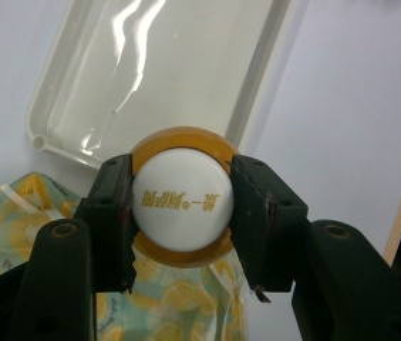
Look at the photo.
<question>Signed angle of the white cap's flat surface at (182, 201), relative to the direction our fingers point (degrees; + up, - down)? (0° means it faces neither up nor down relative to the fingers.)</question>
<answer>17</answer>
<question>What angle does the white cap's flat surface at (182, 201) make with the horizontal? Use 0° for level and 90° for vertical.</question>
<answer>5 degrees</answer>
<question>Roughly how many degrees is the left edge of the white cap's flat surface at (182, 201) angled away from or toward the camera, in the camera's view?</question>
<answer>1 degree toward</answer>
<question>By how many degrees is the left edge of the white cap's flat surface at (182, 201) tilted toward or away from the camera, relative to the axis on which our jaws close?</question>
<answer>4 degrees away</answer>
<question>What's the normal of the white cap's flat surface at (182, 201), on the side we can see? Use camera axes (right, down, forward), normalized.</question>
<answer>(0.08, 0.01, -1.00)</answer>
